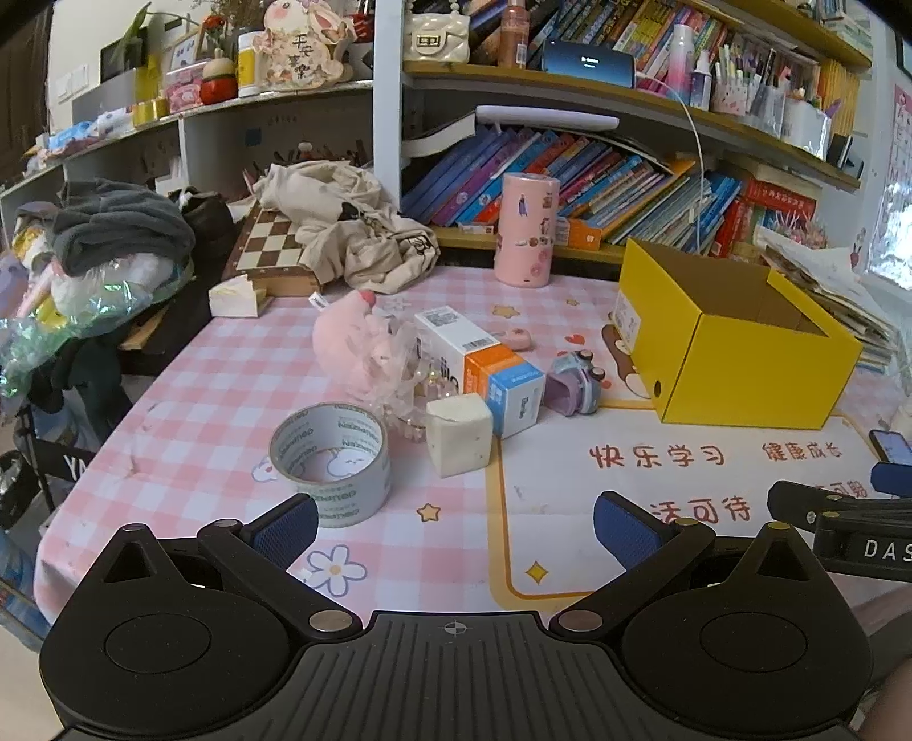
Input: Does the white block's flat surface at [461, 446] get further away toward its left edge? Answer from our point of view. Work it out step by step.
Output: Normal (right, down, forward): [0.34, 0.51, -0.79]
Result: no
